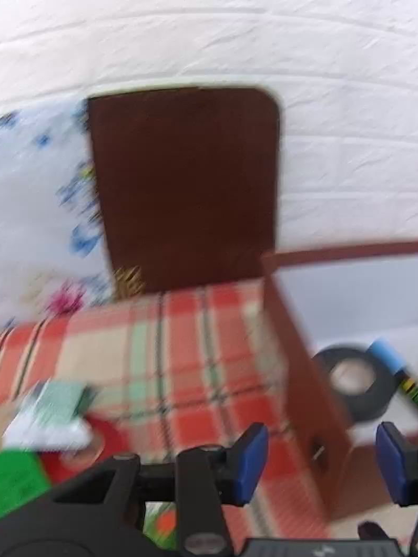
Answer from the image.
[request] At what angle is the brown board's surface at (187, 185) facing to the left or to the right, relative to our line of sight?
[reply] 4° right
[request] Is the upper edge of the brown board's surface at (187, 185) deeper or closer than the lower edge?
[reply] Closer
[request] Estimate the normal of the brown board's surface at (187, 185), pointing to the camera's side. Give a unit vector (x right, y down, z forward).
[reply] [0.14, 0.43, -0.89]
